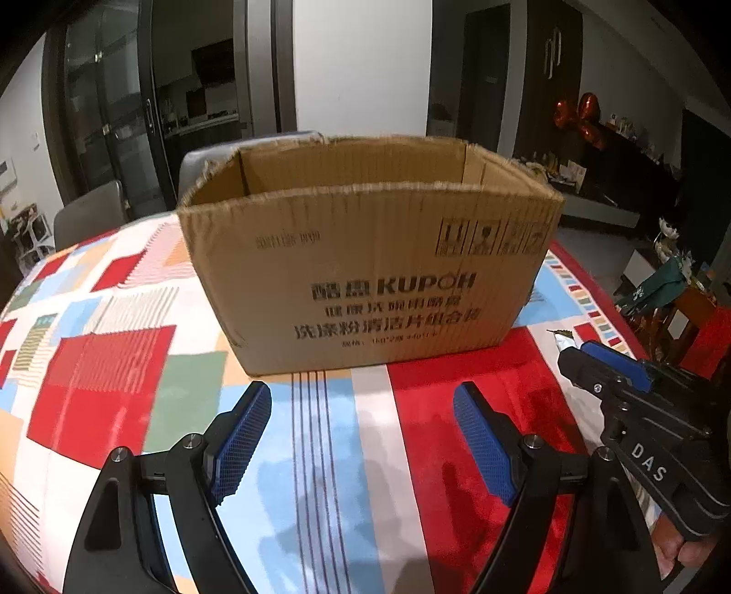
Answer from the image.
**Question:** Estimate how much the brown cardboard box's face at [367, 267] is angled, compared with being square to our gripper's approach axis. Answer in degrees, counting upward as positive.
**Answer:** -31

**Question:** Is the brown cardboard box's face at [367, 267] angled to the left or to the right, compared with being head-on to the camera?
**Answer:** Right

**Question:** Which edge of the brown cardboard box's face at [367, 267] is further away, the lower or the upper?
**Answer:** Lower

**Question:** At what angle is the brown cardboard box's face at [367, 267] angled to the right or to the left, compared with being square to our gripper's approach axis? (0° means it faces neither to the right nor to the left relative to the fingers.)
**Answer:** Right by 9°

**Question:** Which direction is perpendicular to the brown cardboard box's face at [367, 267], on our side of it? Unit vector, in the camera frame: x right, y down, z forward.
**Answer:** [0.15, 0.68, -0.72]

